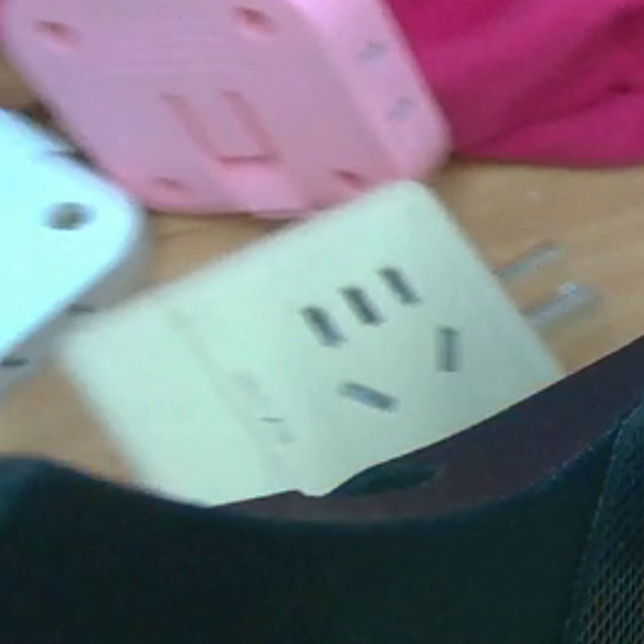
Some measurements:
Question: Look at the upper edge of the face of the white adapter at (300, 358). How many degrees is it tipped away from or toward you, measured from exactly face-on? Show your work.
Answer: Normal (right, down, forward): x=-0.07, y=-0.32, z=-0.94
Result: Away by 17°

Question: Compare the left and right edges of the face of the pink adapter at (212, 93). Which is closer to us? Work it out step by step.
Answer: Normal (right, down, forward): x=-0.47, y=0.69, z=-0.55
Result: Right

